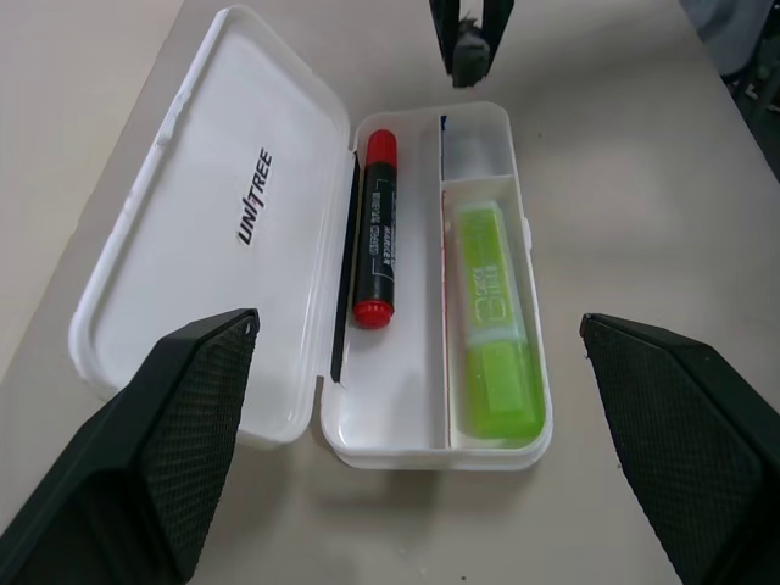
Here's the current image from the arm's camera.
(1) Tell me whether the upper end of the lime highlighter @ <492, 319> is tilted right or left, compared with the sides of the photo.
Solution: Left
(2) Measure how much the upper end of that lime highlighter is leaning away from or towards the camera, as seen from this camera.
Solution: 33 deg away
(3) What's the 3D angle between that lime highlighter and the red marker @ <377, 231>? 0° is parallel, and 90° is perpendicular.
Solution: 3 deg
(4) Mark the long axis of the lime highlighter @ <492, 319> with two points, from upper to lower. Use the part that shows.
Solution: <473, 203> and <512, 440>
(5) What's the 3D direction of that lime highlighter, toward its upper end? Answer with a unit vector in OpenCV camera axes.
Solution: (-0.02, -0.82, 0.58)
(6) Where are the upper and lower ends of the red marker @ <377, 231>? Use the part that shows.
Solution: <382, 129> and <373, 328>
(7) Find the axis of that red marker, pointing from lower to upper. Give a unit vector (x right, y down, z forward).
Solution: (0.02, -0.84, 0.55)
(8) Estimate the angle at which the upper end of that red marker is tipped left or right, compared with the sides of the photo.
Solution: 3 deg right
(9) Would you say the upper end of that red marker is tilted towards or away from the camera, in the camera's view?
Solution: Away
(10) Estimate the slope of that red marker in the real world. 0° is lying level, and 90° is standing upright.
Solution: 2 deg
